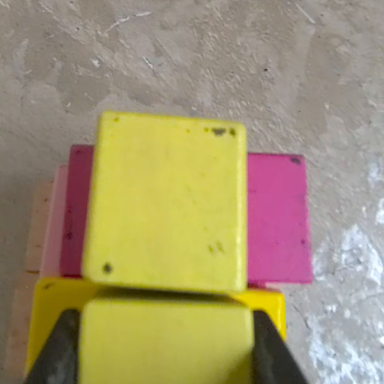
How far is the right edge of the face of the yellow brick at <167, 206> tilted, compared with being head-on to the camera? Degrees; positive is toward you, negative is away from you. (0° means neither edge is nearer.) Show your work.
Normal (right, down, forward): [0.11, -0.13, -0.99]
Result: -3
